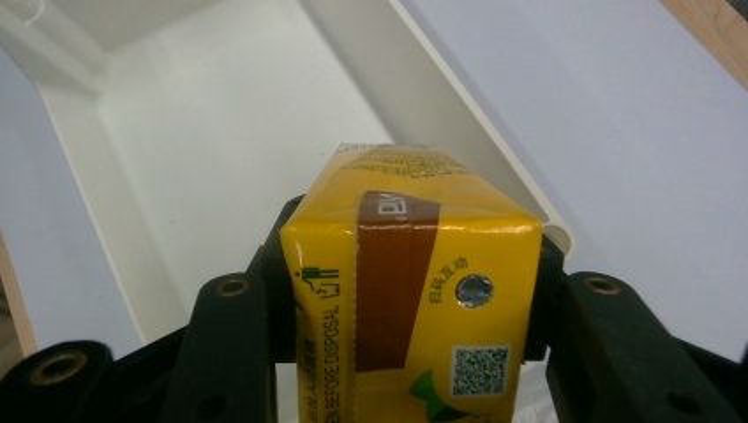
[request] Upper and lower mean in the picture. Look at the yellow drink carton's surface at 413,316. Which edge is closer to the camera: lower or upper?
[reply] upper
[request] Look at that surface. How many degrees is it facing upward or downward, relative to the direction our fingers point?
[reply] up by 4 deg
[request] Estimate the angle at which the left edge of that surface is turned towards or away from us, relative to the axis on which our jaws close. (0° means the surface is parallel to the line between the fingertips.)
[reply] 0 deg
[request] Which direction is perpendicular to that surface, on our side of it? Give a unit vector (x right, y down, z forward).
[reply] [0.01, 0.25, -0.97]
